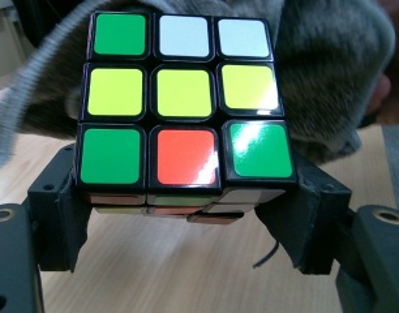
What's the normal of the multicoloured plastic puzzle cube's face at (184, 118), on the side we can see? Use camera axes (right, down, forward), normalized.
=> x=0.19, y=-0.29, z=-0.94
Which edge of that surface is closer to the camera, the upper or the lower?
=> Lower.
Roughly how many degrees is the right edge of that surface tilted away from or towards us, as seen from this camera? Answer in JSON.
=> {"direction": "away", "degrees": 9}
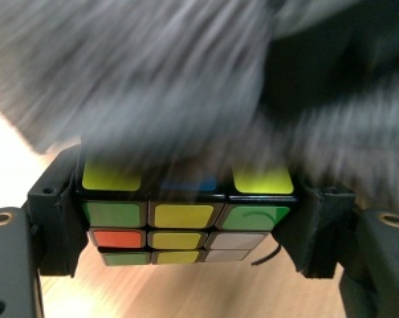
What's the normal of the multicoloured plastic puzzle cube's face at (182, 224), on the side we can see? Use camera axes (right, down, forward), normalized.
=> x=0.13, y=0.73, z=-0.67
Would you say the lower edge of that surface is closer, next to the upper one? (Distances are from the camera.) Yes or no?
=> No.
